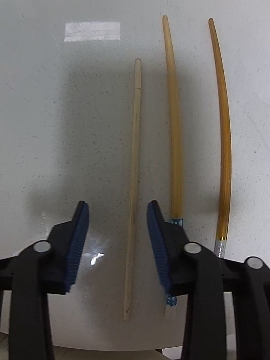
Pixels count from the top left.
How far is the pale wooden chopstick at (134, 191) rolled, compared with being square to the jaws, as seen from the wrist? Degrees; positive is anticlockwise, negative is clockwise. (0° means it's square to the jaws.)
-3
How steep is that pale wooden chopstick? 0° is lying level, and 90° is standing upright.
0 degrees
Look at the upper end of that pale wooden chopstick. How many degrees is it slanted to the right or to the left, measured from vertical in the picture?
to the right by 3 degrees
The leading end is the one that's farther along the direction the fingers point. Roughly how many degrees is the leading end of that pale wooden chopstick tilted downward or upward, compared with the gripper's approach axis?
upward by 67 degrees
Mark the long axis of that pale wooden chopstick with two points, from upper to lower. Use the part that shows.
(138, 58) and (125, 321)
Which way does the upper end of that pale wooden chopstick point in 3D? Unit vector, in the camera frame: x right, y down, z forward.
[0.04, -1.00, 0.03]
